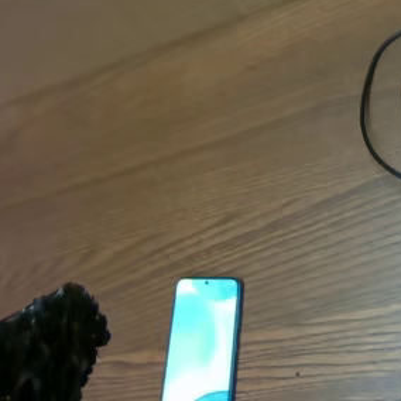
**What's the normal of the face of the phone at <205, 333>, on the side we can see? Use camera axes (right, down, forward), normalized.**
x=-0.55, y=-0.24, z=-0.80

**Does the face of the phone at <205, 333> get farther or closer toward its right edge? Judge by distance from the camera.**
closer

